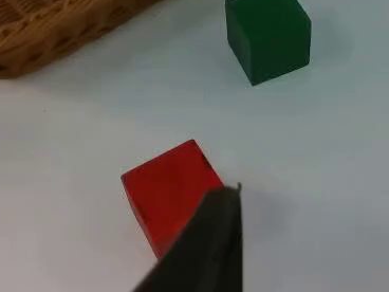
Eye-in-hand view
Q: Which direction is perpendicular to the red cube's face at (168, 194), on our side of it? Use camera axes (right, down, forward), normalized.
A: x=-0.12, y=-0.50, z=-0.86
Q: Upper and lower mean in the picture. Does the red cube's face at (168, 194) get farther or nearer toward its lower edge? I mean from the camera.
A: nearer
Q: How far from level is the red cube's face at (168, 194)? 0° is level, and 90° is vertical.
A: 2 degrees
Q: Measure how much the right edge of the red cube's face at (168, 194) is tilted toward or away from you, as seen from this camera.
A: 10 degrees toward
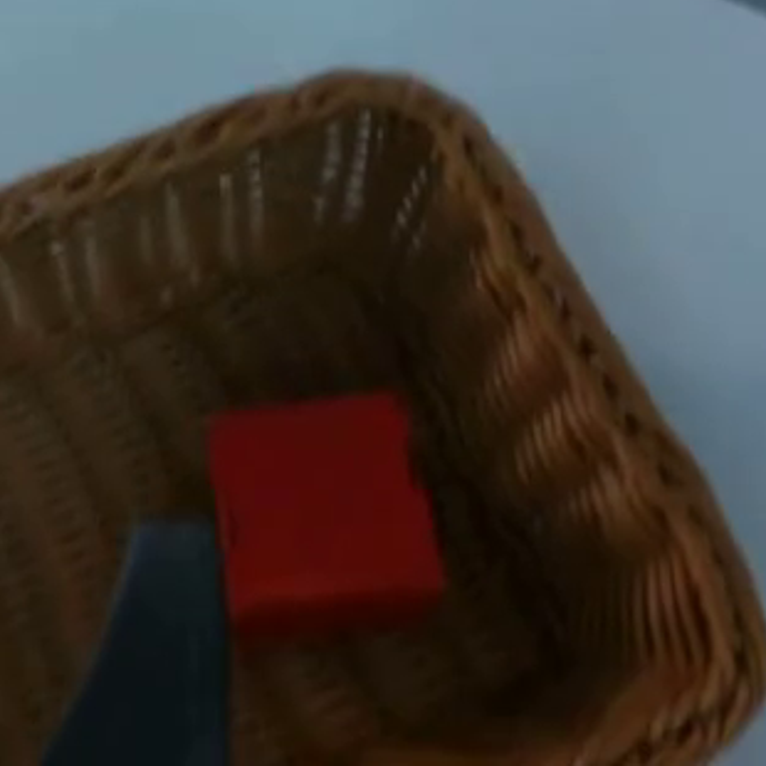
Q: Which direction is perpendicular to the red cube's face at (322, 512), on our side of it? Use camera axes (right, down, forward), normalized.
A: x=0.09, y=-0.34, z=-0.93
